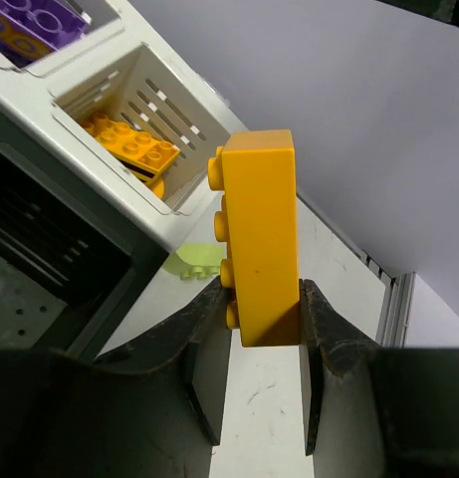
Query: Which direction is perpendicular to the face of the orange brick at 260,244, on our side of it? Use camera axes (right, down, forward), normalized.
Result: [-0.09, 0.39, -0.92]
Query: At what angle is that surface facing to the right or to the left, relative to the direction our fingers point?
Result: 2 degrees right
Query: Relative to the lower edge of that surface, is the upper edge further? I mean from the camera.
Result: nope
